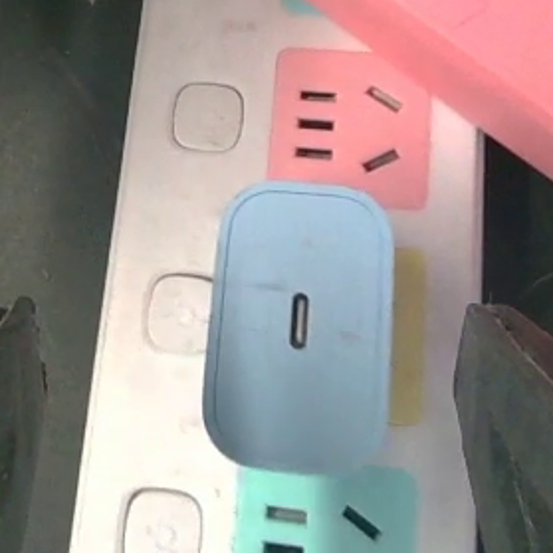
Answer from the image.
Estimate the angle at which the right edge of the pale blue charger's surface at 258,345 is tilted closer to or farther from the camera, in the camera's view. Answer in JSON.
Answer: {"direction": "closer", "degrees": 4}
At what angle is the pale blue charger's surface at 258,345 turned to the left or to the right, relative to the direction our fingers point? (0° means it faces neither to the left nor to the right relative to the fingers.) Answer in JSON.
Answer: {"direction": "left", "degrees": 6}
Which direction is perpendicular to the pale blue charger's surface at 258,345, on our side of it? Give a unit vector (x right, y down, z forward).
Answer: (-0.04, -0.04, -1.00)
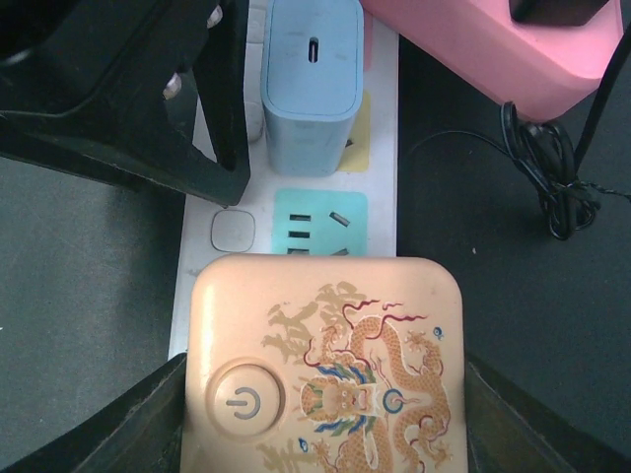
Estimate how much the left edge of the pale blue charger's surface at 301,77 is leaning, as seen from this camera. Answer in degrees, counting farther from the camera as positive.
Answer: -3
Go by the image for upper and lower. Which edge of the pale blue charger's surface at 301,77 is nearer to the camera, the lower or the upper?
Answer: Lower.
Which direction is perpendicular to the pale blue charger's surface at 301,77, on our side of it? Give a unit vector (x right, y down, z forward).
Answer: (0.07, -0.17, -0.98)
